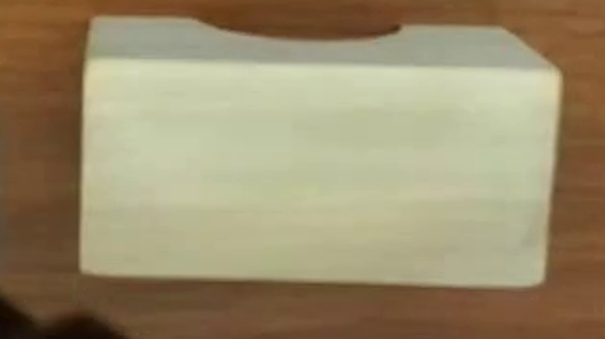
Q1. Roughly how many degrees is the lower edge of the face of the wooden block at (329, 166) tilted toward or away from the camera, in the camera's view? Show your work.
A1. Normal (right, down, forward): (0.03, 0.34, -0.94)
Result: 20 degrees away

